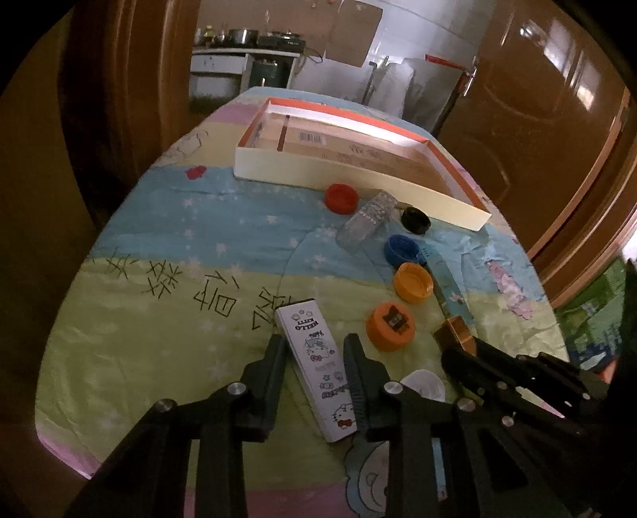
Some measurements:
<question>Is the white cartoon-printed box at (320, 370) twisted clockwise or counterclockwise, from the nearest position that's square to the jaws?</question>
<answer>CCW</answer>
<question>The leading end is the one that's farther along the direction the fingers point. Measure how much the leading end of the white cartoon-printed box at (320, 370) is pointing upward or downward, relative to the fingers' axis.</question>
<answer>up by 45°</answer>
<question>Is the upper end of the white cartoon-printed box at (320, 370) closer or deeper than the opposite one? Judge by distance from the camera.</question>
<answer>deeper</answer>
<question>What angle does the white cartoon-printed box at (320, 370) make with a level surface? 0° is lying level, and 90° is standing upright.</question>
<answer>2°</answer>
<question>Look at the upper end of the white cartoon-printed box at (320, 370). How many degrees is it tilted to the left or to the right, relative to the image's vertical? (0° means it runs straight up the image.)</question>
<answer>left by 18°</answer>
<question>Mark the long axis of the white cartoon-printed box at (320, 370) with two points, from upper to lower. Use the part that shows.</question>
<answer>(298, 301) and (343, 438)</answer>
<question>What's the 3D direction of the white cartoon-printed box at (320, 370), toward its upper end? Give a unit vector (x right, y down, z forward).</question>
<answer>(-0.30, -0.79, 0.54)</answer>
